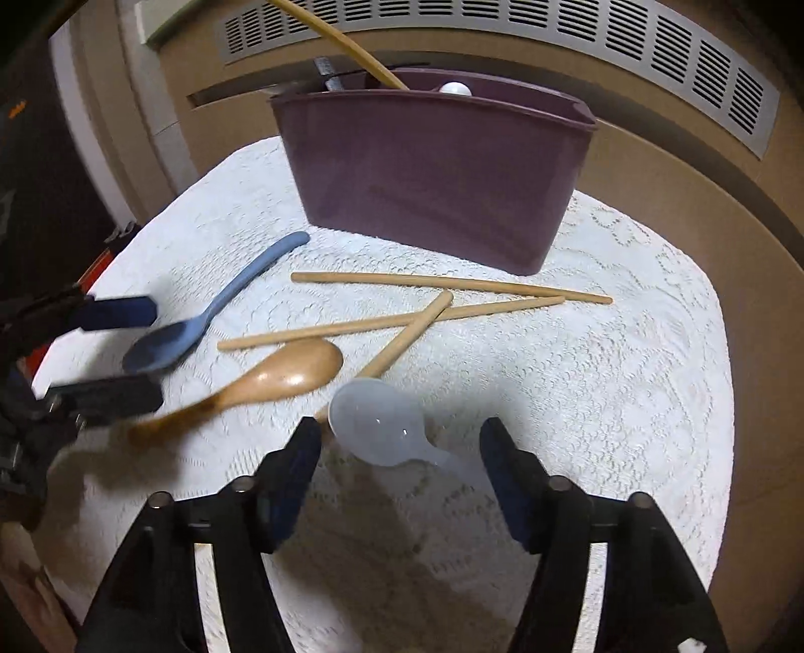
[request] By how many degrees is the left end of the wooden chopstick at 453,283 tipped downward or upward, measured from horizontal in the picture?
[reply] up by 4 degrees
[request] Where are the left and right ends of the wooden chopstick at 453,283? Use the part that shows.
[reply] 291,277 and 612,301
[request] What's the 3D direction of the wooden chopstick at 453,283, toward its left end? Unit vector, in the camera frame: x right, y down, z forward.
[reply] [-1.00, -0.06, 0.08]
